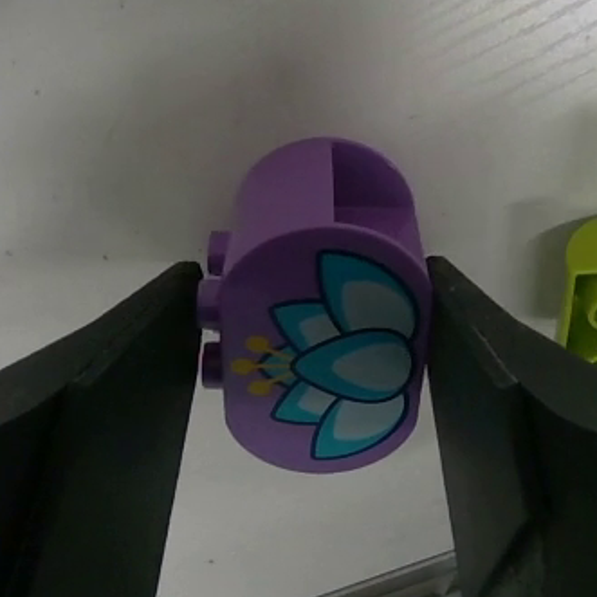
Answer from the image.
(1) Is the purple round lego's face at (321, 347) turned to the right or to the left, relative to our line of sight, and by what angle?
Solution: 0 degrees.
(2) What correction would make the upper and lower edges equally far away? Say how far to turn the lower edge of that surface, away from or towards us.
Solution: Turn it 42 degrees towards us.
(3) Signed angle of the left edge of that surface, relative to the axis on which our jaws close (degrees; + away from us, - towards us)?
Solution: -1
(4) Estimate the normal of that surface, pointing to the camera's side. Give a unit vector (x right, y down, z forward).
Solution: x=-0.03, y=0.62, z=-0.79
